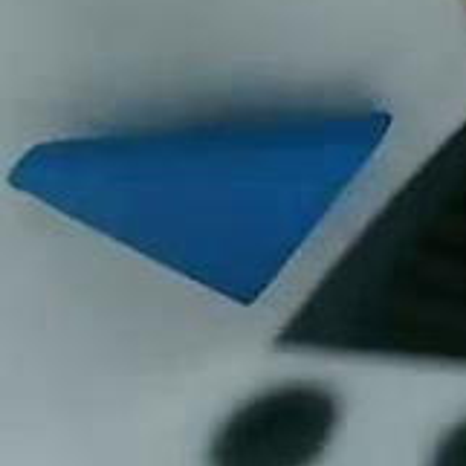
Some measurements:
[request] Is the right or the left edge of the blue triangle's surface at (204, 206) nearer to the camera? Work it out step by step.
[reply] Normal (right, down, forward): (-0.41, 0.55, -0.73)
Result: Right.
